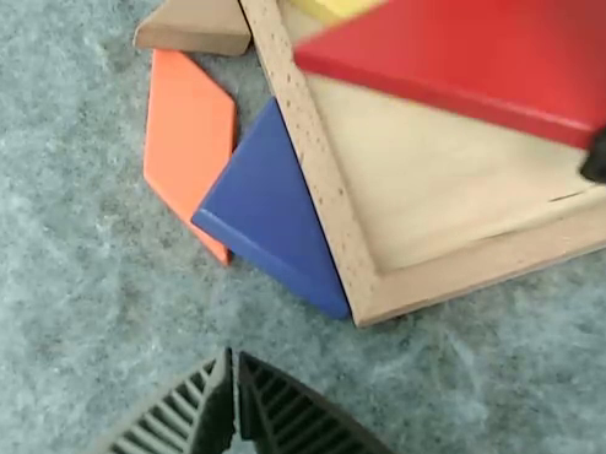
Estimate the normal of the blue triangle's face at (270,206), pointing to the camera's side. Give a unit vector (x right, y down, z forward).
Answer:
[0.03, -0.30, -0.95]
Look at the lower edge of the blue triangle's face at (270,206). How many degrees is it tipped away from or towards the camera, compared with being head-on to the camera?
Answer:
Towards the camera by 20°.
